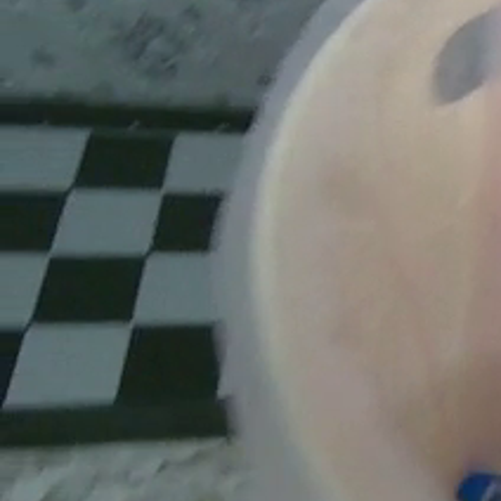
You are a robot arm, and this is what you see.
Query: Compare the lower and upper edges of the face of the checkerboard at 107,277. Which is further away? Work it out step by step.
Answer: Normal (right, down, forward): x=-0.16, y=-0.60, z=-0.78
Result: The upper edge.
